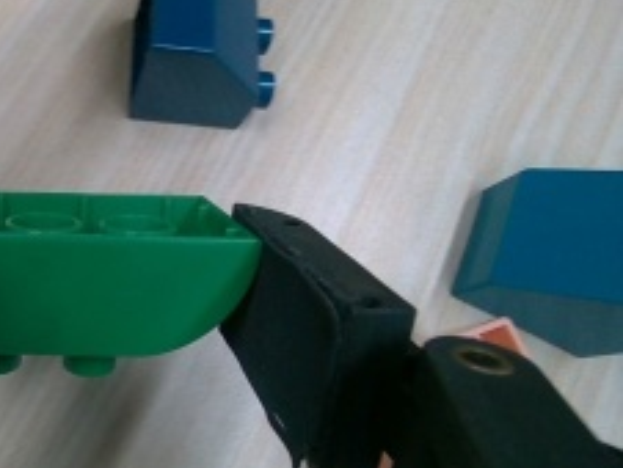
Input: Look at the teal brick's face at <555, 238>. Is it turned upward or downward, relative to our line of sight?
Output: up
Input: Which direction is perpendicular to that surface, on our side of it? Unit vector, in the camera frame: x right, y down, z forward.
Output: [-0.35, -0.52, -0.78]
